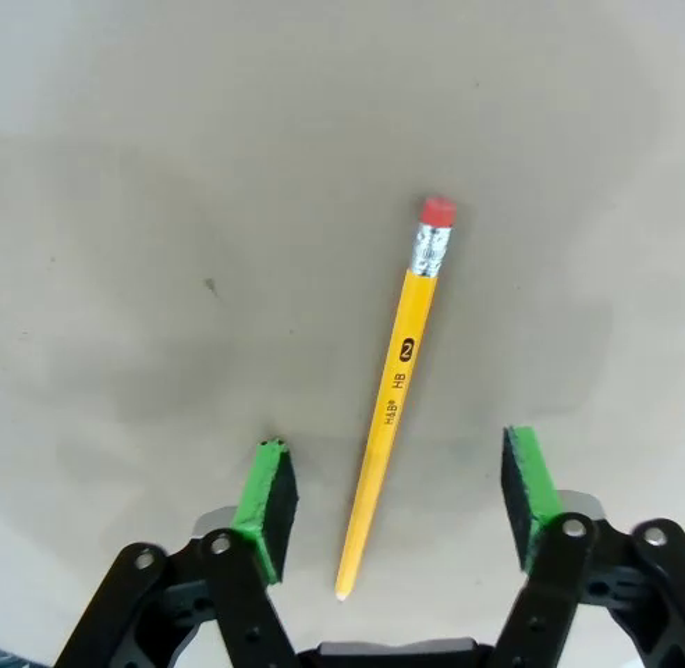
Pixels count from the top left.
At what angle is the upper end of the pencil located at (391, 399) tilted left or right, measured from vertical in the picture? 14° right
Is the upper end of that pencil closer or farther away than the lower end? closer
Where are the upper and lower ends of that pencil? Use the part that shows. (439, 197) and (341, 600)
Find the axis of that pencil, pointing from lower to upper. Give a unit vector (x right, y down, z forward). x=0.13, y=-0.82, z=-0.56
